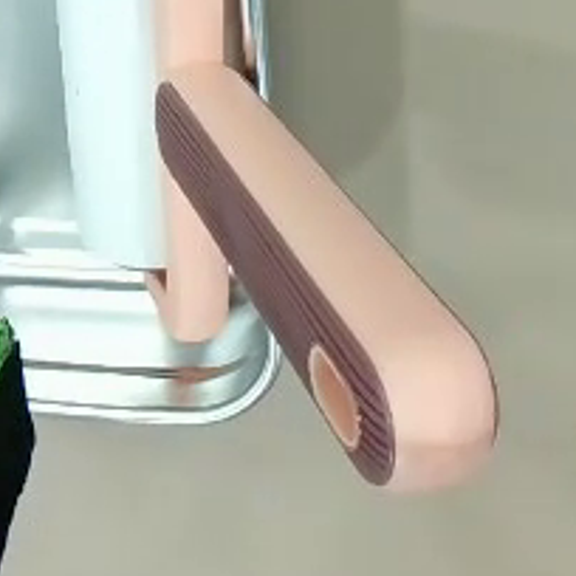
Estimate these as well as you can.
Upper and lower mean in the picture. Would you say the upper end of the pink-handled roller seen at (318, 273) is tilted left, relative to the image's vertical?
yep
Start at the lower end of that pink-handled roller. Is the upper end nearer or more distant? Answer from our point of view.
more distant
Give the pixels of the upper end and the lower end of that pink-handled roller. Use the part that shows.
(175, 68) and (466, 475)
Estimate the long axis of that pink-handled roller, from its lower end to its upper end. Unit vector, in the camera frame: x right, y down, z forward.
[-0.37, -0.57, 0.73]
